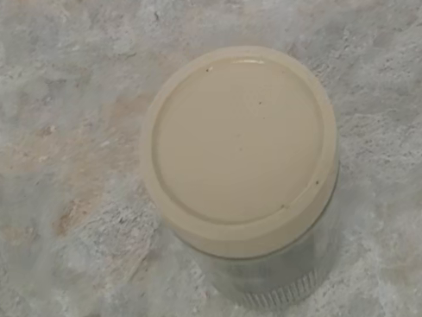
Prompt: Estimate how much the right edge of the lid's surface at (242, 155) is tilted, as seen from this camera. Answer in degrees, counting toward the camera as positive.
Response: 11

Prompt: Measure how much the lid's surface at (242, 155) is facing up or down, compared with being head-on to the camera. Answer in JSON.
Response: {"direction": "up", "degrees": 24}

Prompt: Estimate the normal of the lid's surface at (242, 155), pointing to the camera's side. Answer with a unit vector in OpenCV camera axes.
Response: [-0.22, -0.40, -0.89]

